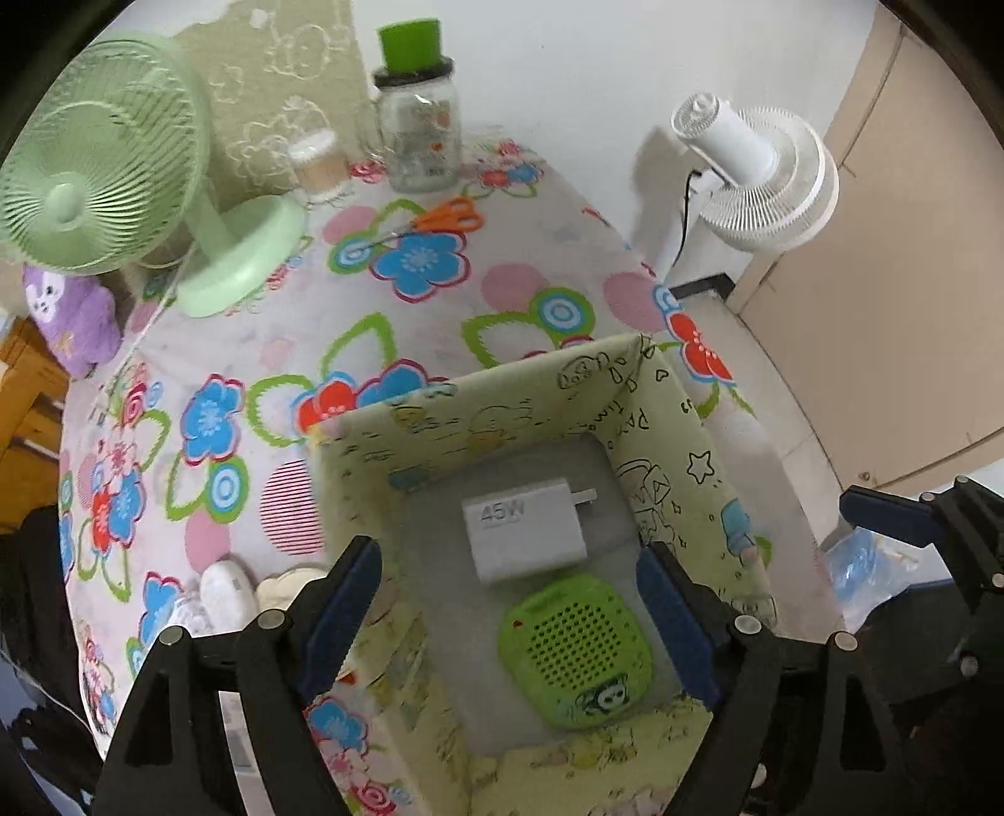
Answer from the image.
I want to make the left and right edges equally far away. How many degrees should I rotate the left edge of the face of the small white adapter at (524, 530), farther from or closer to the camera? Turn it 3° farther from the camera.
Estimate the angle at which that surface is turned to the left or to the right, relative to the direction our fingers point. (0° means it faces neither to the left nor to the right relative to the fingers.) 1° left.
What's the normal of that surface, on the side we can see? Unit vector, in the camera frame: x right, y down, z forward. x=0.00, y=-0.40, z=-0.92
